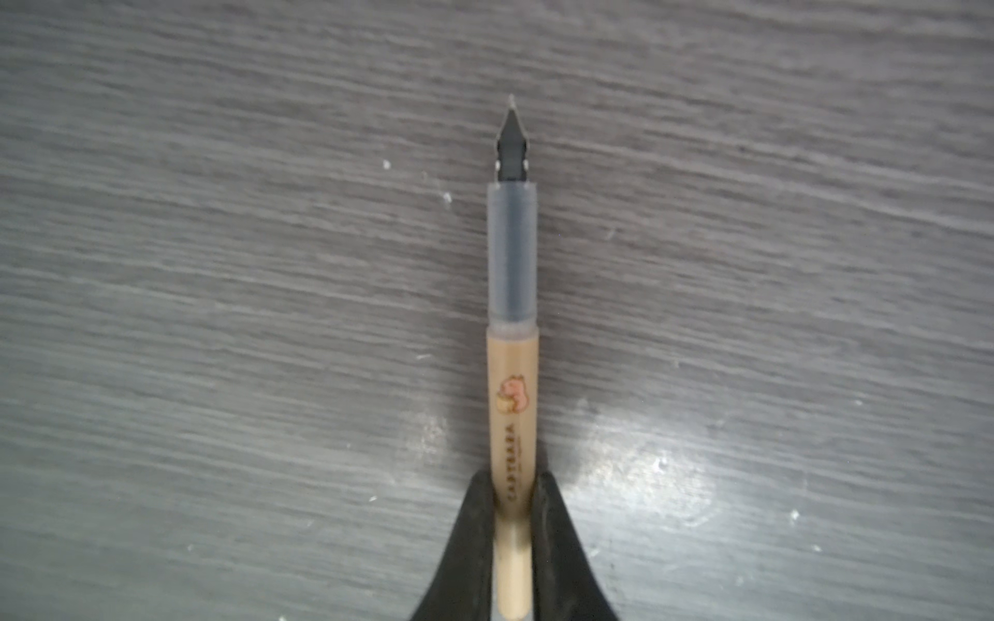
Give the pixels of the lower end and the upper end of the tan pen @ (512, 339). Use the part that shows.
(515, 620) and (511, 99)
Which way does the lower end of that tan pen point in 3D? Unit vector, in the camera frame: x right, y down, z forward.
(0.02, 0.97, 0.25)
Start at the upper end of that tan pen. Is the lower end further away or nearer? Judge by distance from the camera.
Further away
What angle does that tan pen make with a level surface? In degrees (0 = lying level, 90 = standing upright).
2°
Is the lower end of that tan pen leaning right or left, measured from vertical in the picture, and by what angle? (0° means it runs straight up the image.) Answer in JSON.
{"direction": "none", "degrees": 0}
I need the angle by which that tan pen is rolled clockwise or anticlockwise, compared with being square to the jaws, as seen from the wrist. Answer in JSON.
{"direction": "none", "degrees": 0}
